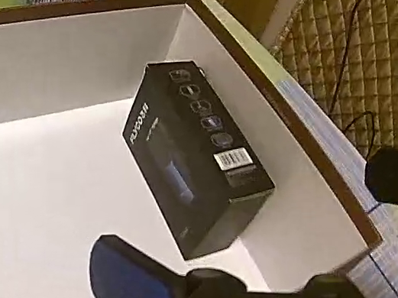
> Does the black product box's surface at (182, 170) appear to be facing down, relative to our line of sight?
yes
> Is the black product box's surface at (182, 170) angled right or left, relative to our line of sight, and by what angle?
55 degrees left
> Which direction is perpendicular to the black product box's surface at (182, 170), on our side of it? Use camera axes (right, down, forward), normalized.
x=-0.79, y=0.16, z=-0.60
